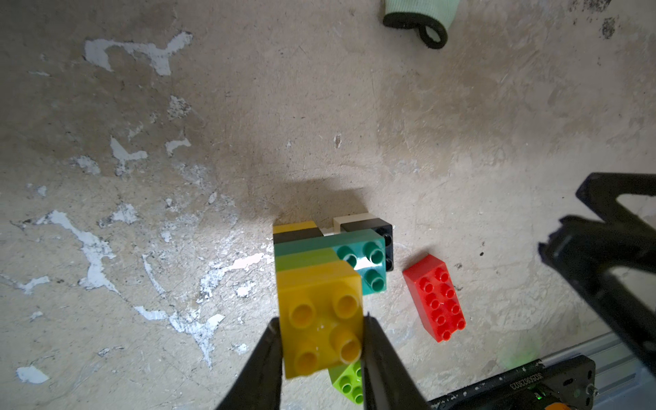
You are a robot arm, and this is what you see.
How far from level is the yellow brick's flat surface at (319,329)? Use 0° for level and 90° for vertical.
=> 10°.
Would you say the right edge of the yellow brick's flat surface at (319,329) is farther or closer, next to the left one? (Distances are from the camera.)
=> Farther.
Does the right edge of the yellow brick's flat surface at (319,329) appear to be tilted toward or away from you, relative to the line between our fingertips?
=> Away.
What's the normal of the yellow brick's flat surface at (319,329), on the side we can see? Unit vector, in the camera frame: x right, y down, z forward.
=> x=0.21, y=-0.02, z=-0.98
